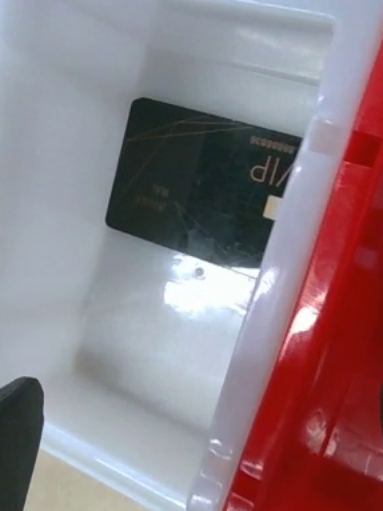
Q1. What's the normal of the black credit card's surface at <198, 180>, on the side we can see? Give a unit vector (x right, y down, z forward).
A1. x=-0.45, y=0.02, z=-0.89

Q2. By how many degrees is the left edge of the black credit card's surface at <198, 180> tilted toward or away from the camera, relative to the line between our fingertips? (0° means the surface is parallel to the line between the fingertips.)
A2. away by 24 deg

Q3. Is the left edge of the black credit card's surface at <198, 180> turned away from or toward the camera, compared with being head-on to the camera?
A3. away

